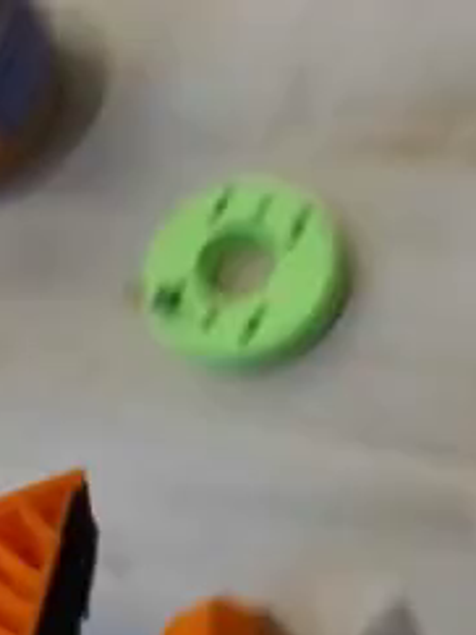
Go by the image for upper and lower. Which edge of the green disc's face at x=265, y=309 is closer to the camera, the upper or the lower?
Lower.

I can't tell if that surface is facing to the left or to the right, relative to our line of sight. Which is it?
Left.

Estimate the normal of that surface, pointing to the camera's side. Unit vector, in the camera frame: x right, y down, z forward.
(-0.33, -0.40, -0.85)

